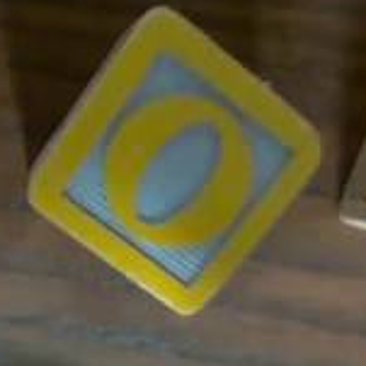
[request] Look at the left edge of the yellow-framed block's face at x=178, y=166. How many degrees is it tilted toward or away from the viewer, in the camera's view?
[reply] 9 degrees toward the viewer
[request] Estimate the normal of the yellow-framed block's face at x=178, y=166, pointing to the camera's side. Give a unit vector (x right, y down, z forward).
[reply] (0.17, 0.08, -0.98)
